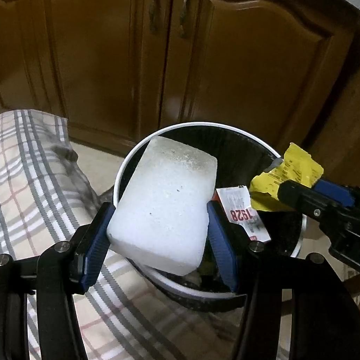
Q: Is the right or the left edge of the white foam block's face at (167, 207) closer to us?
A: Left
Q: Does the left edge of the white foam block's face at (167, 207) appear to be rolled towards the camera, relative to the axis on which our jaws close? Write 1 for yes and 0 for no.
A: 1
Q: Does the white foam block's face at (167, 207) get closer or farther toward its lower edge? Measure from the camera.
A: Closer
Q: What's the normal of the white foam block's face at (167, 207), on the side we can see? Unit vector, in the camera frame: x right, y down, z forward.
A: x=0.28, y=-0.57, z=-0.78
